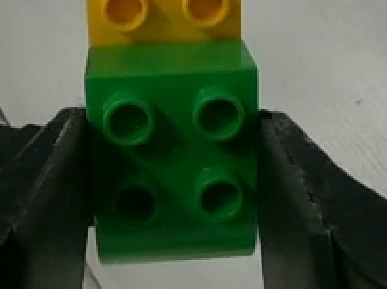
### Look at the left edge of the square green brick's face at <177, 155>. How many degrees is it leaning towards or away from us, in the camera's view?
Towards by 1°.

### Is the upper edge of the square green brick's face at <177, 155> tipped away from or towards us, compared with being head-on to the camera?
Towards.

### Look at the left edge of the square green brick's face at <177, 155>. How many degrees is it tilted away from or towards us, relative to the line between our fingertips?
Towards by 2°.

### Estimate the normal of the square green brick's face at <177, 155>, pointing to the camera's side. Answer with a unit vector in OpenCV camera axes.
[0.04, 0.37, -0.93]

